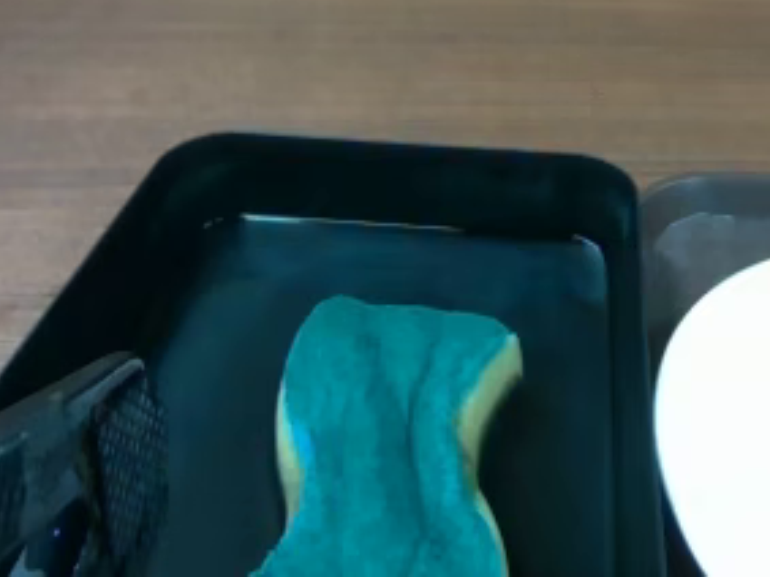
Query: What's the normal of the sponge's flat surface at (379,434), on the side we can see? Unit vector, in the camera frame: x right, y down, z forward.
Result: x=-0.03, y=-0.72, z=-0.70
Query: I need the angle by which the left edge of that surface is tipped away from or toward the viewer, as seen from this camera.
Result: Away by 3°.
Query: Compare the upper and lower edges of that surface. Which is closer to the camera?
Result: Lower.
